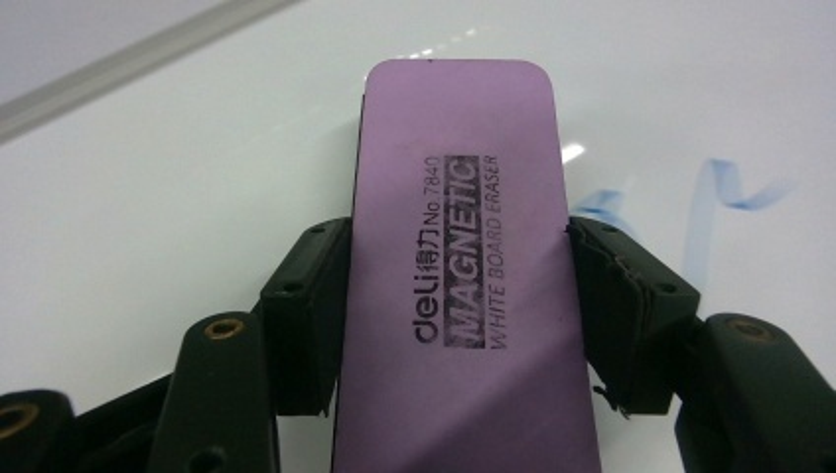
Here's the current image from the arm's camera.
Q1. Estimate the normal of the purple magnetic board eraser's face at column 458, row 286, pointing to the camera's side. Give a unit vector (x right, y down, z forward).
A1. x=-0.01, y=-0.36, z=-0.93

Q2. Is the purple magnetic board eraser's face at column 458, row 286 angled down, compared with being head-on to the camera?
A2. no

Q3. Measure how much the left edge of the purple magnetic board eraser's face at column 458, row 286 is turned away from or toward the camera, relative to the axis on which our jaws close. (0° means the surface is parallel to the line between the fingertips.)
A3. 0 deg

